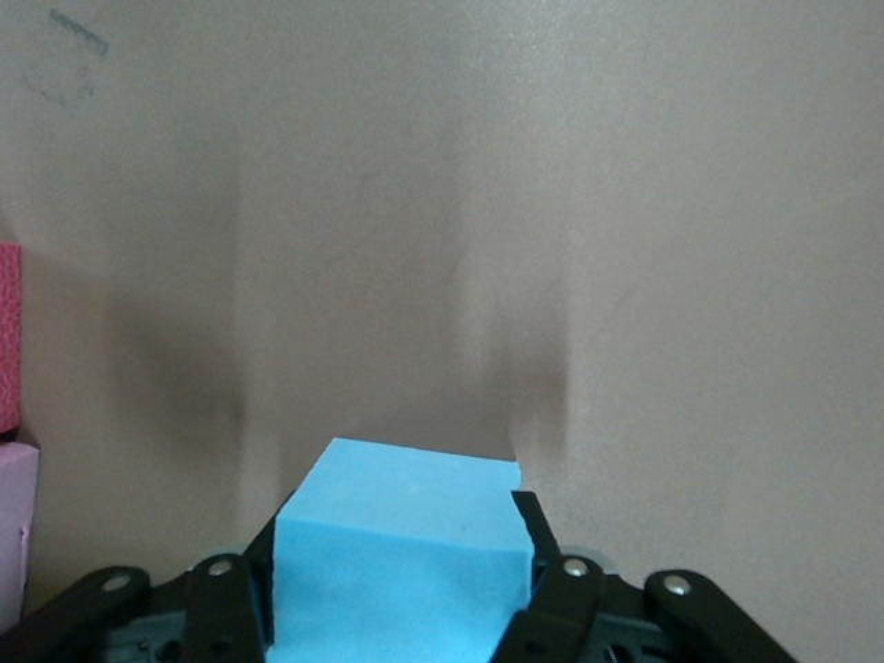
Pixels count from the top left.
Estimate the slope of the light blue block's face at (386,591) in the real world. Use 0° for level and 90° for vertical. 2°
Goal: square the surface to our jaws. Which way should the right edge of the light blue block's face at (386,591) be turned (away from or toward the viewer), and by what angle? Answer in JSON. {"turn": "none", "degrees": 0}
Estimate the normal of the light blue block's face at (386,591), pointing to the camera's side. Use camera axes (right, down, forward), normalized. [-0.01, 0.05, -1.00]
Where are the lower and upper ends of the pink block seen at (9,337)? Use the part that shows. (9,431) and (9,244)
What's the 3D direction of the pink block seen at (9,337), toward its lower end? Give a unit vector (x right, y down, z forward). [-0.07, 1.00, 0.07]
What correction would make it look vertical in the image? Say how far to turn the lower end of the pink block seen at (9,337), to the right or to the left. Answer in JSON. {"turn": "none", "degrees": 0}
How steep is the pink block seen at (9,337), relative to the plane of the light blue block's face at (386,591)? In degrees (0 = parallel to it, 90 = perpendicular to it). 1°
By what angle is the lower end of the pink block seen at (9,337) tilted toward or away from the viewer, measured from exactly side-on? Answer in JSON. {"direction": "away", "degrees": 6}
